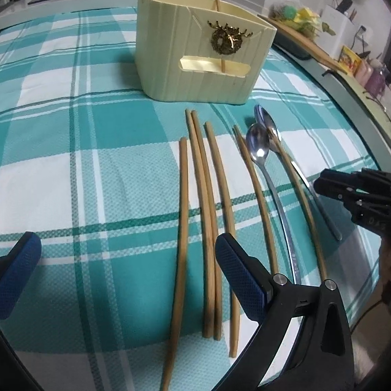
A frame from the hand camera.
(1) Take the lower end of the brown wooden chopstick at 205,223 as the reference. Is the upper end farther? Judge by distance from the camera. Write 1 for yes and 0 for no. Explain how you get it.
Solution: Ends: upper 187,109; lower 208,337
Axis, lower to upper (right, down, forward): [-0.11, -0.89, 0.45]
Result: 1
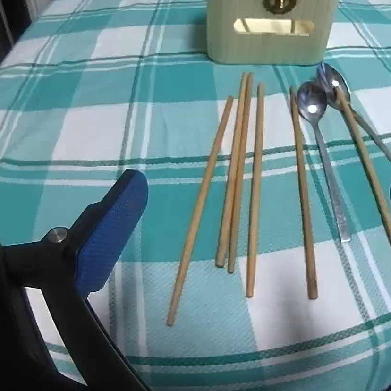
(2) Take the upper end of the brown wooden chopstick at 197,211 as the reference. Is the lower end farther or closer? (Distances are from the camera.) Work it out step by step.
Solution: Ends: lower 169,325; upper 231,96
Axis, upper to lower (right, down, forward): [-0.26, 0.85, -0.46]
Result: Closer.
